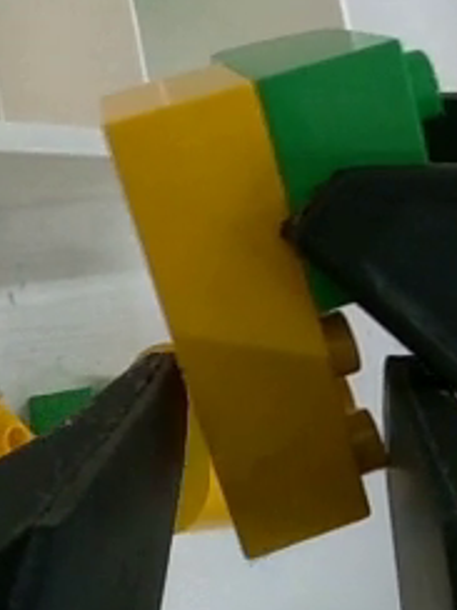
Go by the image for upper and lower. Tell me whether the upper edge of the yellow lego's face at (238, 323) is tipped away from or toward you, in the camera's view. Toward me.
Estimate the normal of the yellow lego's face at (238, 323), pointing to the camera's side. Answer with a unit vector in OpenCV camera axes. [0.05, 0.30, -0.95]
